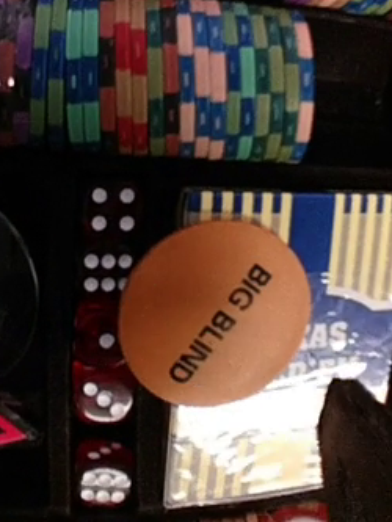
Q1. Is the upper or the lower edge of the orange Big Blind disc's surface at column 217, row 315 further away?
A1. Lower

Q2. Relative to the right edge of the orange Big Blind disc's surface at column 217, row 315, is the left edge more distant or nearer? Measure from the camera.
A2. Nearer

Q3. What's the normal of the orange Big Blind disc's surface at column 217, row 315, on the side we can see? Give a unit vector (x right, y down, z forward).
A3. [0.26, 0.22, -0.94]

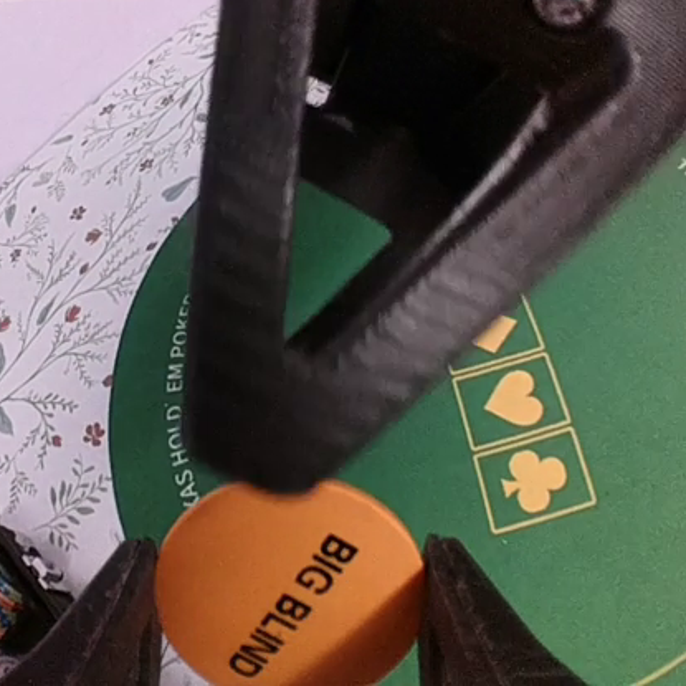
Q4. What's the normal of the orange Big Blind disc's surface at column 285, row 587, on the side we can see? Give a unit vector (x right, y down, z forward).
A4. [0.02, 0.06, -1.00]

